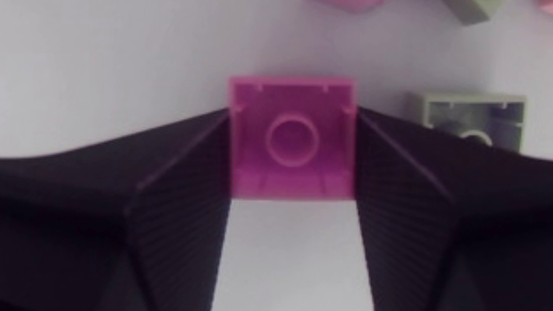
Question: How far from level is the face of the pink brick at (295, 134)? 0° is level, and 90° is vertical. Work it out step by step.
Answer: Normal (right, down, forward): [-0.08, 0.27, -0.96]
Up: [-0.06, 0.23, -0.97]
Result: 2°

